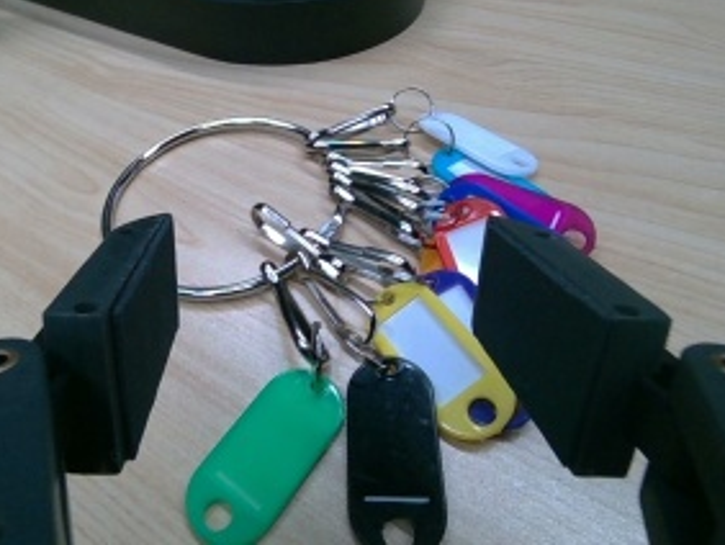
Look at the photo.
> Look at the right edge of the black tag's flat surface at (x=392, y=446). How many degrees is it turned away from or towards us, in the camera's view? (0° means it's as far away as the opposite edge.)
3° away from us.
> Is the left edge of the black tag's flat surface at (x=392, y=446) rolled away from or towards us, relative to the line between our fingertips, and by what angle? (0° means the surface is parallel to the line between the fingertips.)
7° away from us.
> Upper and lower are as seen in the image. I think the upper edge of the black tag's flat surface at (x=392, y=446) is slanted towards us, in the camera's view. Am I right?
No.
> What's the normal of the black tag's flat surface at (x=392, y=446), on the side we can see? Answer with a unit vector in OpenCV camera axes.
[-0.01, -0.58, -0.81]
